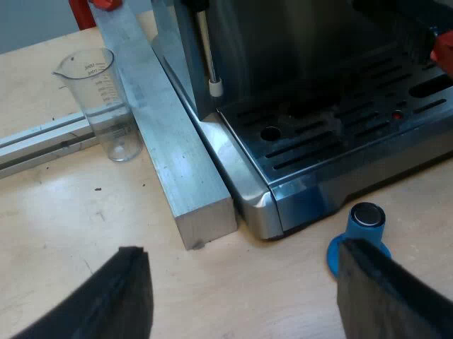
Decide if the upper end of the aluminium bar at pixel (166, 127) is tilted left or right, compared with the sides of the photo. Left
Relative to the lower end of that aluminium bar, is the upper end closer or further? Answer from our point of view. Further
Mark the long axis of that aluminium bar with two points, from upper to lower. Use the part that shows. (107, 2) and (218, 238)
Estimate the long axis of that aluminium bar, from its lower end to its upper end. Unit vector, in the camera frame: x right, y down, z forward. (-0.37, -0.66, 0.66)
